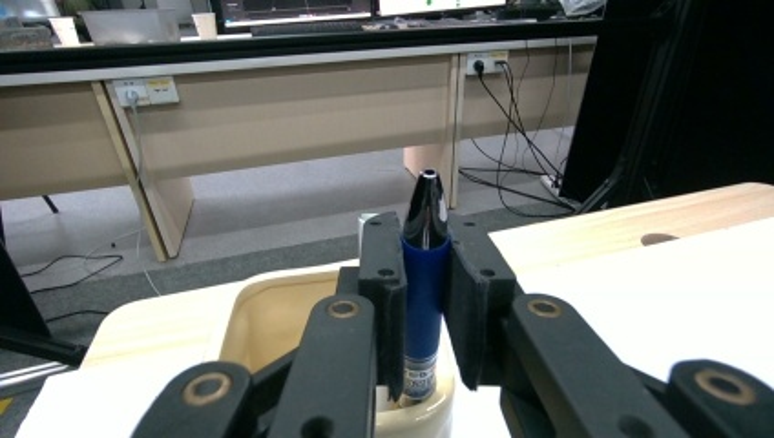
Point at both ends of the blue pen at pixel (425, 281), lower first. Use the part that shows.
(418, 401) and (431, 170)

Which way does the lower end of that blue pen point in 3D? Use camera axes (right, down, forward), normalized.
x=-0.03, y=0.98, z=0.19

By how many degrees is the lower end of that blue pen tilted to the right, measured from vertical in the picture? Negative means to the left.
-3

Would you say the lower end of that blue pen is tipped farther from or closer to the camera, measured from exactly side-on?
farther from the camera

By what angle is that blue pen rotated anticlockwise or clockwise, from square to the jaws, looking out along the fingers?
2° clockwise

